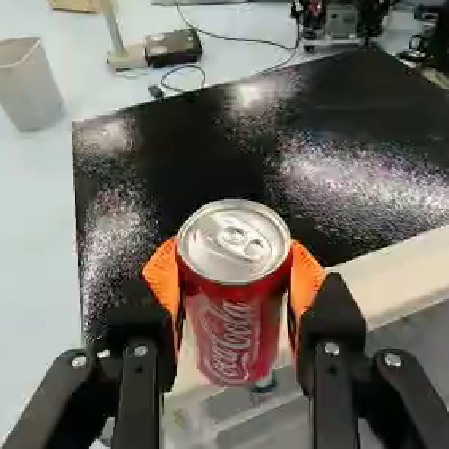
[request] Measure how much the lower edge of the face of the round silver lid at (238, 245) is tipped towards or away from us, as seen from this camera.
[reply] 39° towards
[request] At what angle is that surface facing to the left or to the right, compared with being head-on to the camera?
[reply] 0°
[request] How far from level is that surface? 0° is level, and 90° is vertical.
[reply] 6°
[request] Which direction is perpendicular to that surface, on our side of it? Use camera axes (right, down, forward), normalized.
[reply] x=-0.03, y=-0.68, z=-0.73
